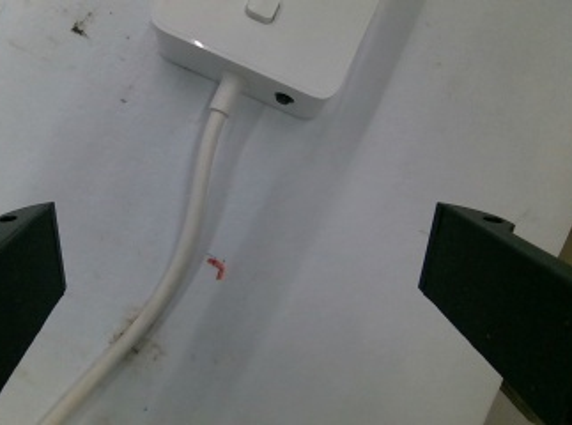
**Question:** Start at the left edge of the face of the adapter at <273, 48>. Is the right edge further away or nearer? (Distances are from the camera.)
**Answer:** further away

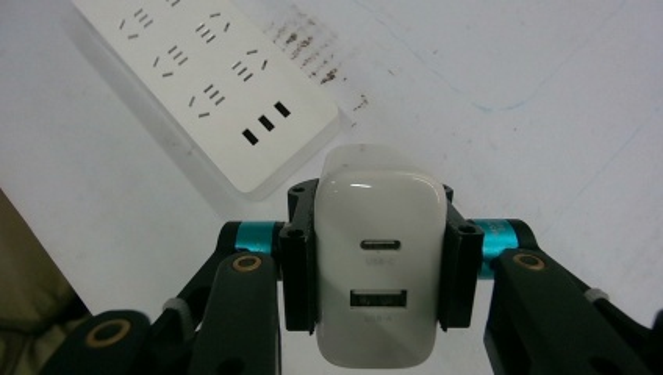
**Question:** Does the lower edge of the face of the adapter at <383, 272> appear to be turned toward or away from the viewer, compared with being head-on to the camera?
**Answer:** away

